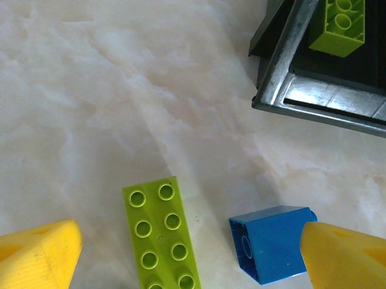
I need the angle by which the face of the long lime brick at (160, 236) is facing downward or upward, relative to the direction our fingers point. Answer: Upward by 39 degrees.
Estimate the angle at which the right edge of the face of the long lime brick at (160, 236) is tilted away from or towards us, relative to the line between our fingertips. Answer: Away from us by 7 degrees.
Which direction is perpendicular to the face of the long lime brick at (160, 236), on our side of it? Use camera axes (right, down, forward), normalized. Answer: [0.13, -0.24, -0.96]
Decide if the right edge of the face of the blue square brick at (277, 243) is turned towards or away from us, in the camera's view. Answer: Away from us.
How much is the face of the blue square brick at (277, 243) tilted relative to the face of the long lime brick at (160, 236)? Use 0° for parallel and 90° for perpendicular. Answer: 1 degree.
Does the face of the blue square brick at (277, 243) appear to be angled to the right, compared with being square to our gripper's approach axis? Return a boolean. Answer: True
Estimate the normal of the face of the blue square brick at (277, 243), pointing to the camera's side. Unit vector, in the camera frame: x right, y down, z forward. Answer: [0.12, -0.25, -0.96]
